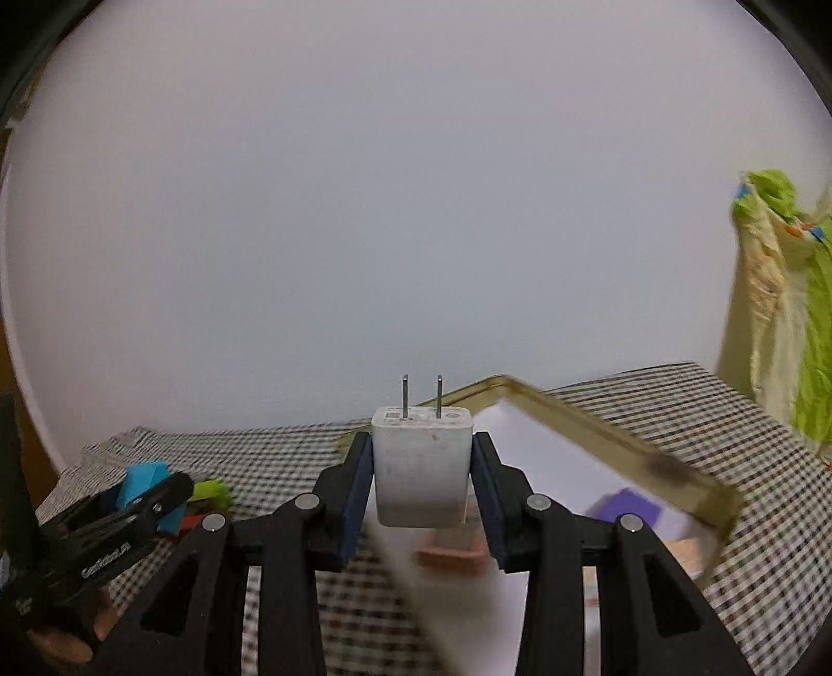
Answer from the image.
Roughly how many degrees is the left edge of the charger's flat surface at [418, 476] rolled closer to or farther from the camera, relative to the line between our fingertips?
2 degrees farther from the camera

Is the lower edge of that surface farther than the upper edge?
yes

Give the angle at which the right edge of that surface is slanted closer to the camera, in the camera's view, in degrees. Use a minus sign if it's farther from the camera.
2

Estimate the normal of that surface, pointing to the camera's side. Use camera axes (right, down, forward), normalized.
[-0.04, 0.10, -0.99]

